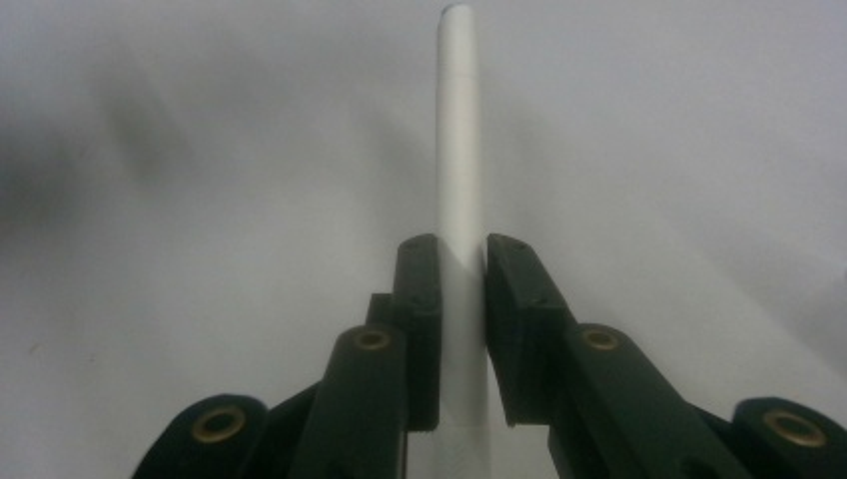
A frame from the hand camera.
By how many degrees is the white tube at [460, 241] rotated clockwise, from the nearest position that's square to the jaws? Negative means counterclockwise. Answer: 0
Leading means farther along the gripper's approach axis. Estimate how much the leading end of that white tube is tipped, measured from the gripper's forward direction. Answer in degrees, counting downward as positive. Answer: -56
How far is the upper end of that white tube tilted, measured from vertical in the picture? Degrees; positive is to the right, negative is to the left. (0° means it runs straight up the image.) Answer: -1
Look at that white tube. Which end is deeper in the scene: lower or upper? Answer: Upper.
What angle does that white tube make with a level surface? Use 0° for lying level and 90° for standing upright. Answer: 11°.
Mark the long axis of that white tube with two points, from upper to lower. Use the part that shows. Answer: [454, 5] and [465, 478]
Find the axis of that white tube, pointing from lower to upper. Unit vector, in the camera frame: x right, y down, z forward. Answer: (0.00, -0.96, 0.27)
